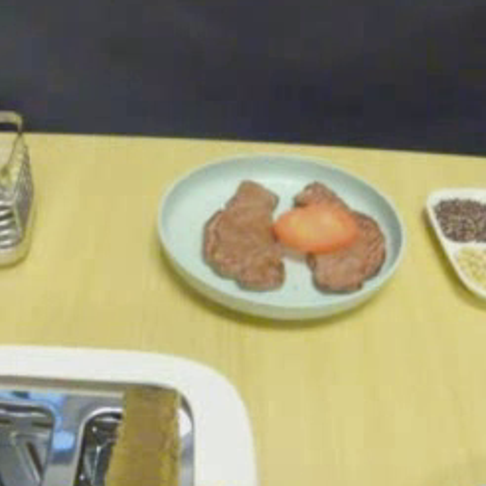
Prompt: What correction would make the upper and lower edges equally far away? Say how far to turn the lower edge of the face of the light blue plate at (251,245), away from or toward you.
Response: Turn it away from me by 48 degrees.

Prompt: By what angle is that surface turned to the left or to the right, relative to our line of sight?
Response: To the right by 5 degrees.

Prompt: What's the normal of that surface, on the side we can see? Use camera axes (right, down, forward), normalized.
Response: (0.05, -0.74, -0.67)

